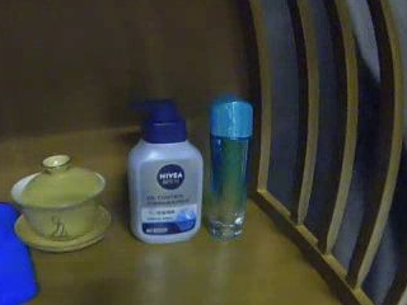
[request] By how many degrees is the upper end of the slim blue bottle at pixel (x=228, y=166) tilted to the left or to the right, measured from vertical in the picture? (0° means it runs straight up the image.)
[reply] 3 degrees to the right
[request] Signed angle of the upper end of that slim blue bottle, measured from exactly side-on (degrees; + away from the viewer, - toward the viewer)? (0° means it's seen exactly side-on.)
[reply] -27
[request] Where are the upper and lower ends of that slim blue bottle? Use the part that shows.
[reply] (x=229, y=95) and (x=220, y=238)
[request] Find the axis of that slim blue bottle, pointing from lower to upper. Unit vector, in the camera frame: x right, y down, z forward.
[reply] (0.05, -0.91, -0.41)
